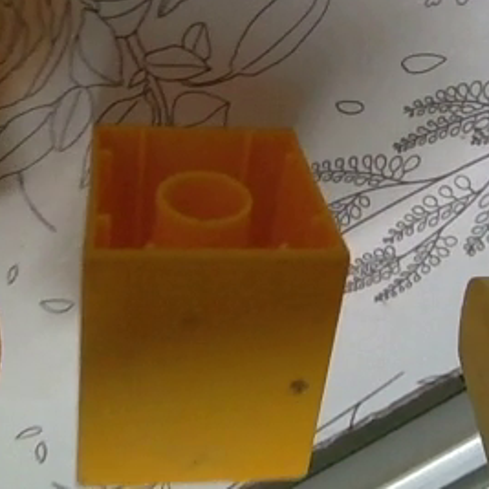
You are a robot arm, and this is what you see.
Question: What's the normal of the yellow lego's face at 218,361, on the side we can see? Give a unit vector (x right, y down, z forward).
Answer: (0.14, 0.59, -0.79)

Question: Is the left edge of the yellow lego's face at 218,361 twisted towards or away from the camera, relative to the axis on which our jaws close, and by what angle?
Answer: Towards by 6 deg

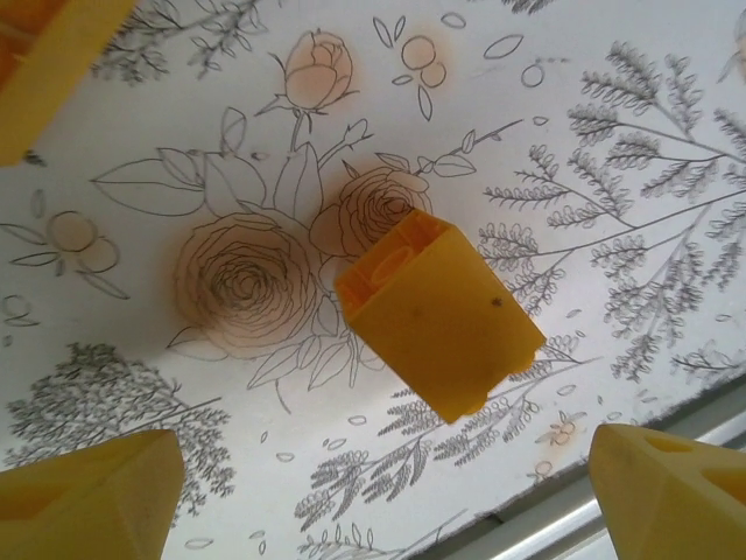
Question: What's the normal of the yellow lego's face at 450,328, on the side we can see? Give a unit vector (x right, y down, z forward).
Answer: (0.06, 0.20, -0.98)

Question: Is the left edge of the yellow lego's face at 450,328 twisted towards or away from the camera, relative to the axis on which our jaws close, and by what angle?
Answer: Towards by 5 deg

